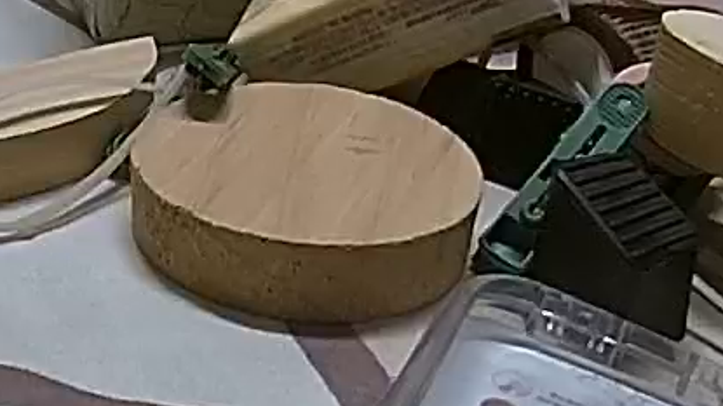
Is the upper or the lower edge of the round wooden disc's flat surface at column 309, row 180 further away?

Upper

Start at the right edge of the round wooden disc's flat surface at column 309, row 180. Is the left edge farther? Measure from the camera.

No

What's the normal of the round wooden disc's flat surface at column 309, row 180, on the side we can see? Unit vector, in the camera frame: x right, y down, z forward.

[0.12, -0.85, -0.51]

